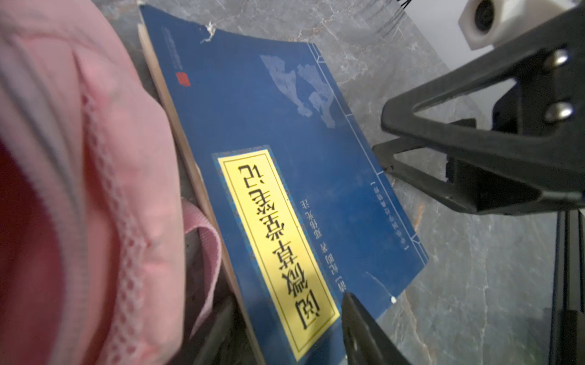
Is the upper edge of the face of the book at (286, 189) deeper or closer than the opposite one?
deeper
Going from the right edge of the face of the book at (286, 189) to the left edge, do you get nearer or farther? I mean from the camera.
nearer
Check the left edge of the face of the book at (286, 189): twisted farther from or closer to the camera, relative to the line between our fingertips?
closer
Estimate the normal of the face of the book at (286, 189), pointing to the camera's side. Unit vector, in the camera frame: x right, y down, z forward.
(0.46, -0.37, -0.81)
